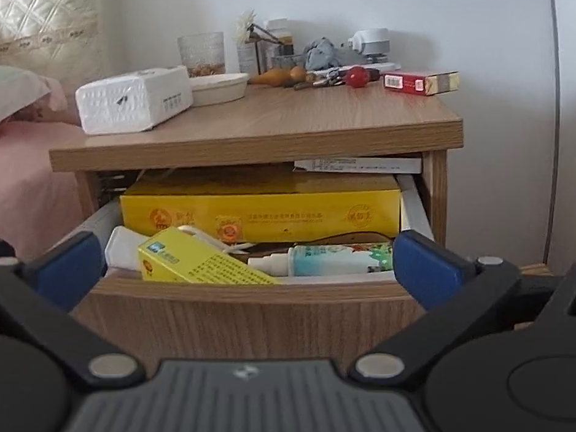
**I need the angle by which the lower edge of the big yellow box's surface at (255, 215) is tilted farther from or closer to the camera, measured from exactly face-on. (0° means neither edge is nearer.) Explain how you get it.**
Normal (right, down, forward): (-0.05, 0.29, -0.96)
Result: 17° farther

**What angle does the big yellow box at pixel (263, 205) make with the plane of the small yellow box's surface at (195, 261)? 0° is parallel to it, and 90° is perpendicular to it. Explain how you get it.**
Ends: left (119, 199); right (408, 204)
Axis, right to left (right, down, forward): (-1.00, -0.02, 0.06)
Other normal: (0.01, -0.84, -0.54)
Result: 2°

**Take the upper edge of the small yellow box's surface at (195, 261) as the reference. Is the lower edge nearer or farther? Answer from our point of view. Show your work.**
Normal (right, down, forward): (0.01, -0.84, -0.54)
Result: nearer

